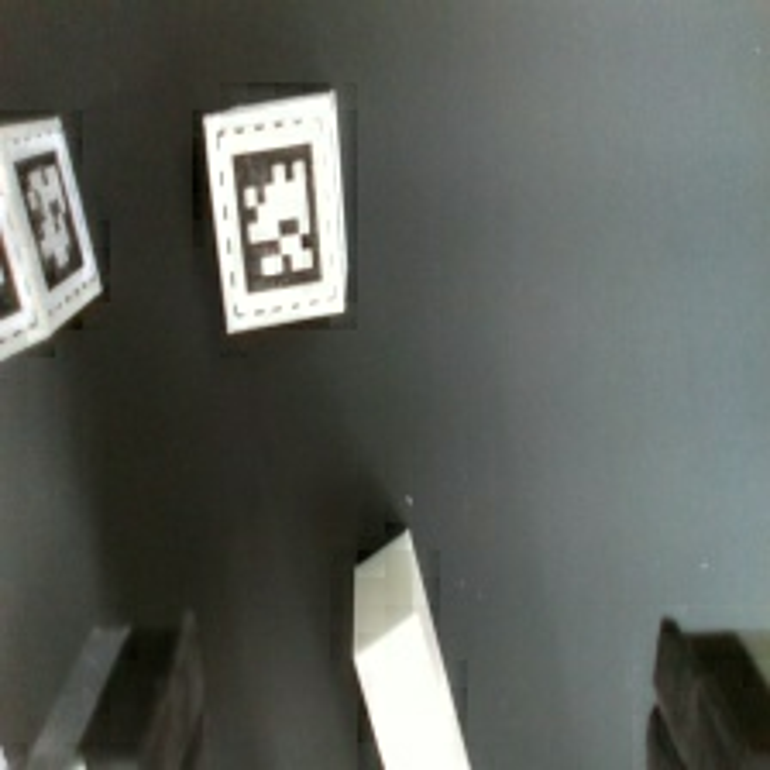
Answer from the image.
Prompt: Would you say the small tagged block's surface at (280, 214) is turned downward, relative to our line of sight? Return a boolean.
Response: true

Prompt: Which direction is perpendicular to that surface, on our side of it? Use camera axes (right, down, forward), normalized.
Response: x=0.03, y=0.31, z=-0.95

